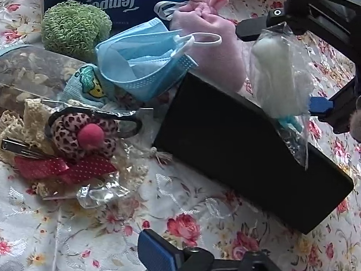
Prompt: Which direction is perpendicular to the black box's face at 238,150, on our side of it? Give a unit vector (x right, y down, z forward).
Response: (-0.16, 0.50, -0.85)

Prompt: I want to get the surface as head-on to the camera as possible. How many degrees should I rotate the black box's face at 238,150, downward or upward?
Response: Turn it up by 33°

